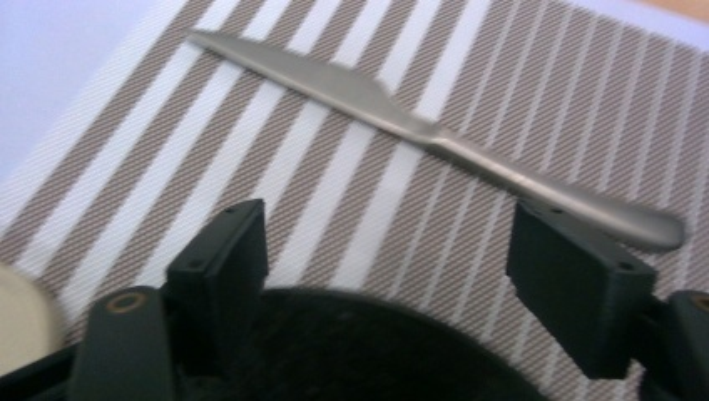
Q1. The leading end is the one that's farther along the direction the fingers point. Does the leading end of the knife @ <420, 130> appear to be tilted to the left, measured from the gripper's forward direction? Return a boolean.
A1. true

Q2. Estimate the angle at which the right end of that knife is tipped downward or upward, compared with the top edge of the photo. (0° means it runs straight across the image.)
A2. 25° downward

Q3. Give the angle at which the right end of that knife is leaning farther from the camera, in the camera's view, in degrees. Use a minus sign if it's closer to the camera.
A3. -5

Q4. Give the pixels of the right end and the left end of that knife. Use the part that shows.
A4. <674, 251> and <192, 22>

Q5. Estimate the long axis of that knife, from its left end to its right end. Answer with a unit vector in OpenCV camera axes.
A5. x=0.88, y=0.46, z=-0.13

